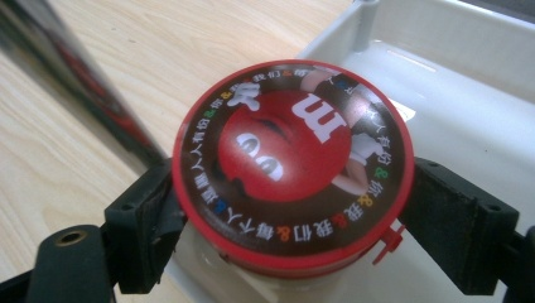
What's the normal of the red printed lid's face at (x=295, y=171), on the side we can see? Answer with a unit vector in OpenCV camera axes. x=-0.05, y=-0.47, z=-0.88
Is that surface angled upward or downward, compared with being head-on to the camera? Up
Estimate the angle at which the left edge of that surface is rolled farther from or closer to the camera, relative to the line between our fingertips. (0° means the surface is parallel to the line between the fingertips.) Farther by 3 degrees
